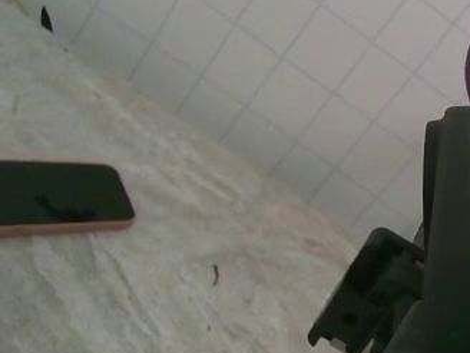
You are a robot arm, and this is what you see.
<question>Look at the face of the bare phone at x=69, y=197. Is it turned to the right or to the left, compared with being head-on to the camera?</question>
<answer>to the right</answer>
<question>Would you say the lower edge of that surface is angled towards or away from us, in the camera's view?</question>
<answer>towards us</answer>
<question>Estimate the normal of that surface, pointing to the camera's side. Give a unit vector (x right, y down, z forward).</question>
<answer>[0.46, -0.66, -0.59]</answer>
